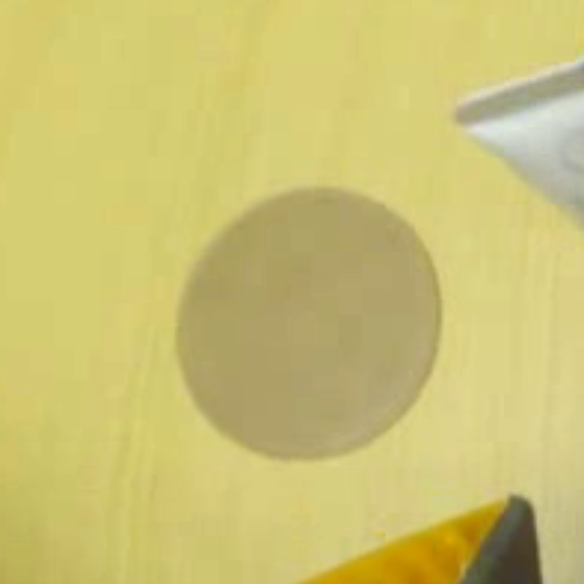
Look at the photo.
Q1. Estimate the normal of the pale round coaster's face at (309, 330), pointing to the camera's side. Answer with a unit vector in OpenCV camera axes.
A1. [-0.48, -0.24, -0.84]

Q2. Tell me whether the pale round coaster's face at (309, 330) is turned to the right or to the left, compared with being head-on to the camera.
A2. to the left

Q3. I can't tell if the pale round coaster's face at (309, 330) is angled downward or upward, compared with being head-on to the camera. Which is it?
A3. upward

